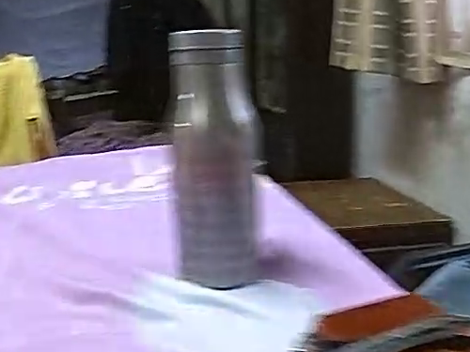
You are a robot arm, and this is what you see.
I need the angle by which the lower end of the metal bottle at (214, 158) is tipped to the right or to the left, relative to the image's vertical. 2° right.
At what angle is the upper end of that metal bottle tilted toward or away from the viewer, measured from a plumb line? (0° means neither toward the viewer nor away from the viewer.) 9° away.
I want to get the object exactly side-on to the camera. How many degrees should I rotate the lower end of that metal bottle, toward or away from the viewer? Turn it 4° toward the viewer.
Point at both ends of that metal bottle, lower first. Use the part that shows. (218, 288) and (207, 29)
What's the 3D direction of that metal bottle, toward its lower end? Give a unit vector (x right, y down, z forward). (0.02, 1.00, 0.09)
